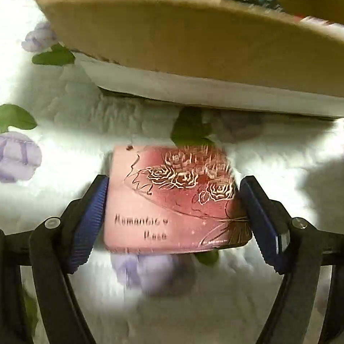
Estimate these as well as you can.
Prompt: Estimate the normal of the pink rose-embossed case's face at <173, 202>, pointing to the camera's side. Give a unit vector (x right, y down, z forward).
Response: (0.05, -0.42, -0.91)

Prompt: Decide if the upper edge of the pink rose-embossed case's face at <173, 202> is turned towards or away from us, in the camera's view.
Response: Away from us.

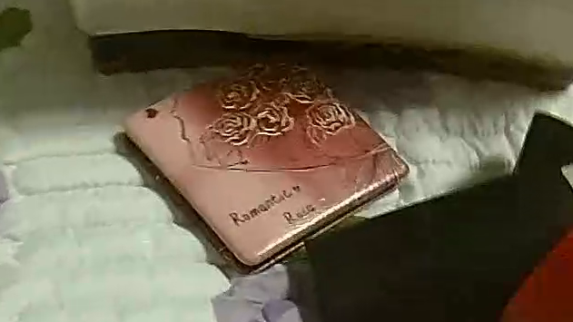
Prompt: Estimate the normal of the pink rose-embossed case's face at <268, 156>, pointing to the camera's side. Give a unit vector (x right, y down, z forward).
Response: (0.19, -0.64, -0.75)

